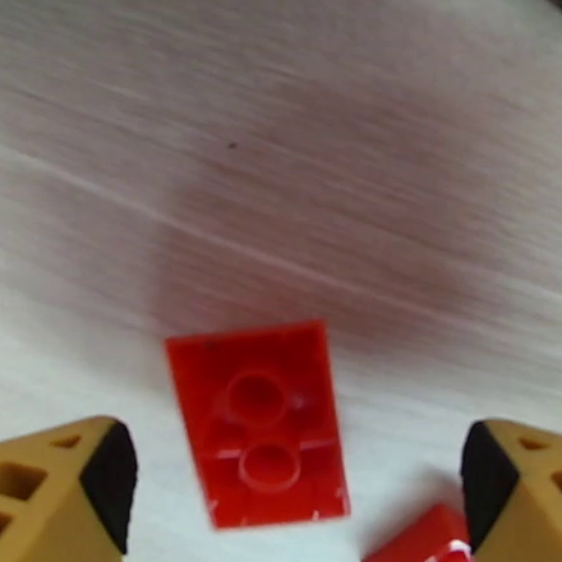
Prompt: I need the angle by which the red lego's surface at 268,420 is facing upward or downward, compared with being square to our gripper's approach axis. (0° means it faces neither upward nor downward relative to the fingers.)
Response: up by 27°

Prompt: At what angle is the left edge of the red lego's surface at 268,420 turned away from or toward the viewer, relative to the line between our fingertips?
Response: away by 1°

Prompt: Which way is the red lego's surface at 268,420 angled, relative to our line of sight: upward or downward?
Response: down

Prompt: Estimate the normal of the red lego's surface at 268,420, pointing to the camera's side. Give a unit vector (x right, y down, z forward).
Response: [-0.03, 0.18, -0.98]

